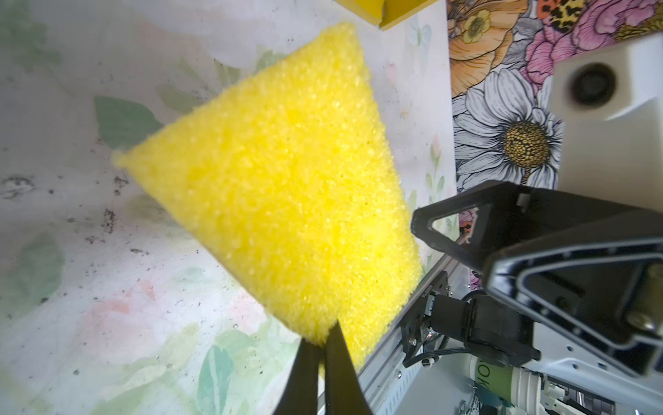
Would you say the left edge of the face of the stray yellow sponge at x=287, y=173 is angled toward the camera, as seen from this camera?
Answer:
Yes.
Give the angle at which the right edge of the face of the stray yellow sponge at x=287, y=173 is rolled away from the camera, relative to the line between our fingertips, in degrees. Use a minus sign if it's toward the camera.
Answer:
39
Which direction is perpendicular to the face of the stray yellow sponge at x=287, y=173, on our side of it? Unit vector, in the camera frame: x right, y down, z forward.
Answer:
[0.67, 0.15, -0.73]
